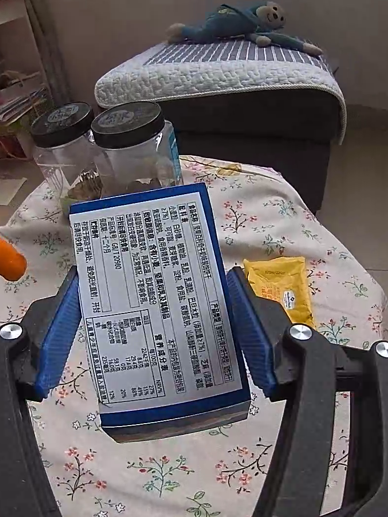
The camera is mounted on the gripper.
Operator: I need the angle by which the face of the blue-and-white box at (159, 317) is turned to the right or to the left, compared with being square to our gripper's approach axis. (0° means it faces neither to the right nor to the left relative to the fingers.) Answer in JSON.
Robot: {"direction": "left", "degrees": 2}
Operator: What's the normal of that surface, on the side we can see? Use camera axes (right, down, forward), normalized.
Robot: (0.09, -0.24, -0.97)
